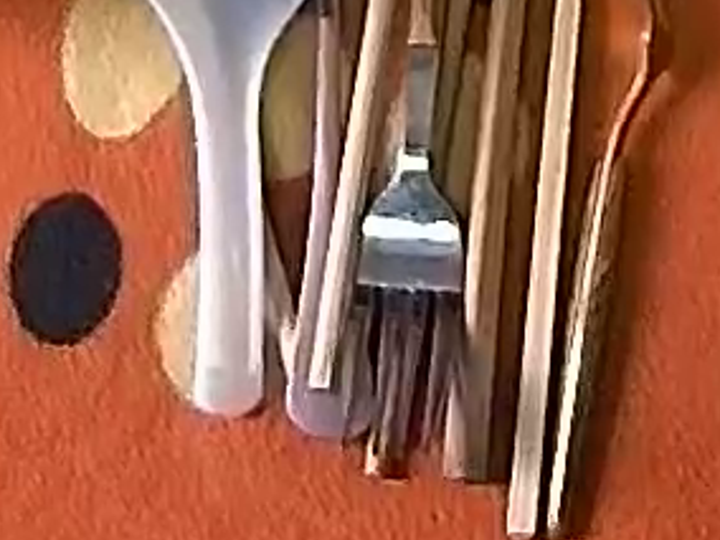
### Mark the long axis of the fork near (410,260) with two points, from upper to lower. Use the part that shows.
(419,41) and (403,477)

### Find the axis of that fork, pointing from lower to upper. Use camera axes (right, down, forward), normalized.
[0.06, -0.99, 0.09]

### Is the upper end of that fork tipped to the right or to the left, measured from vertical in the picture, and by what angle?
2° to the right.

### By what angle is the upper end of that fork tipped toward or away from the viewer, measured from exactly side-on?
6° away from the viewer.

